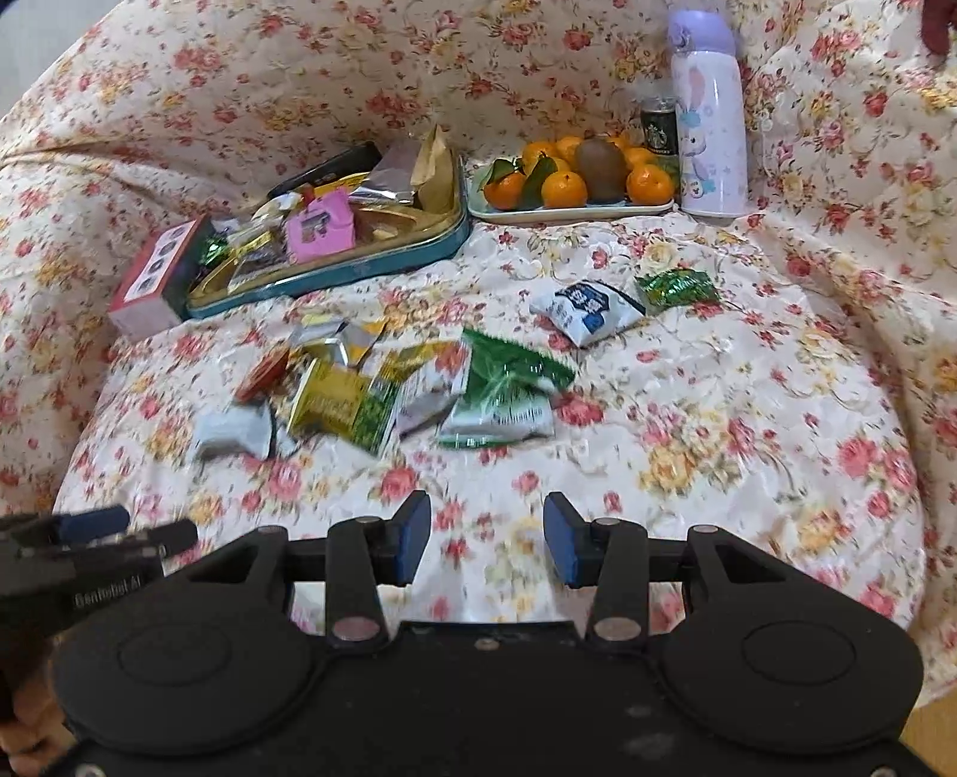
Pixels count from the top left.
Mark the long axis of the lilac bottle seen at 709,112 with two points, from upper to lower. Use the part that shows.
692,10 and 717,216

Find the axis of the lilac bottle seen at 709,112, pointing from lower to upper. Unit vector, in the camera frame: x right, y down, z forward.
[-0.16, -0.86, -0.48]

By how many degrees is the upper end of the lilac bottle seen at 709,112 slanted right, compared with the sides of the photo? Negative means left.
-7

